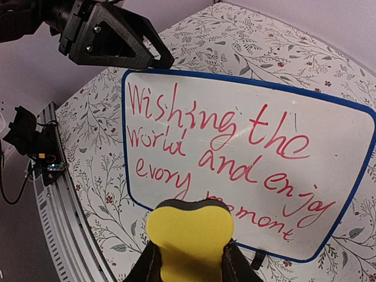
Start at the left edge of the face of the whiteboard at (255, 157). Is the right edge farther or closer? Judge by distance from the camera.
closer
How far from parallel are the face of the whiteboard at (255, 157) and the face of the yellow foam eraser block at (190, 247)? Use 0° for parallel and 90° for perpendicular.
29°
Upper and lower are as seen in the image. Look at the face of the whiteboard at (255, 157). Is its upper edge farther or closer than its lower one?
closer
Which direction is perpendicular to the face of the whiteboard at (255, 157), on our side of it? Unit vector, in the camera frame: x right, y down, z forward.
(-0.49, 0.28, -0.82)
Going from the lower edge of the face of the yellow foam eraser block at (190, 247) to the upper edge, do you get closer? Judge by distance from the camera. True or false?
true
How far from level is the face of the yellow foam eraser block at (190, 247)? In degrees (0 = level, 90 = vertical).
36°
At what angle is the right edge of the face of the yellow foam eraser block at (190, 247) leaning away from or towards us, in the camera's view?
towards us by 3°
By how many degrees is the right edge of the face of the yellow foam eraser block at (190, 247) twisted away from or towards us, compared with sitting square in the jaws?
towards us by 3°
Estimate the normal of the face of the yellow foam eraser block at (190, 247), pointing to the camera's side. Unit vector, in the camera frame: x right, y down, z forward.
(-0.06, 0.10, -0.99)
